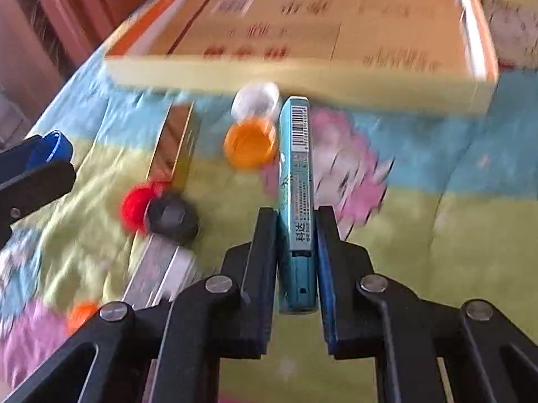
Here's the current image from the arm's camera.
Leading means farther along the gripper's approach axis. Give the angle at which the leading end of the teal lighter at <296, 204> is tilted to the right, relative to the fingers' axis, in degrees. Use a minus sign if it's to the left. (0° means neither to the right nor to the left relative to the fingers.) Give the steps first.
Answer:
Ends: upper <293, 96>; lower <299, 312>
Axis, lower to upper (right, down, forward): x=0.02, y=-0.90, z=0.44
Fingers: x=0.08, y=-0.45, z=0.89
Result: -2
